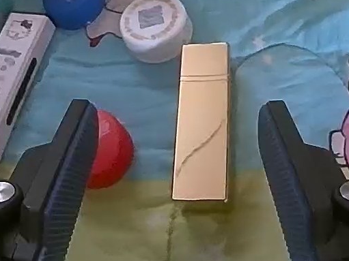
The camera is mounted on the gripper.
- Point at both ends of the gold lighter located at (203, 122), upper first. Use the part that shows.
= (203, 42) and (202, 202)
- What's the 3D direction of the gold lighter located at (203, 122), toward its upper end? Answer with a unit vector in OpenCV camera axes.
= (0.04, -0.93, 0.36)
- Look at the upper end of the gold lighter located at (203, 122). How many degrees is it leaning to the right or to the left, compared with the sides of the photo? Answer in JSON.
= {"direction": "right", "degrees": 1}
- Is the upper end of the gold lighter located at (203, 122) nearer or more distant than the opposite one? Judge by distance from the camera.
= more distant
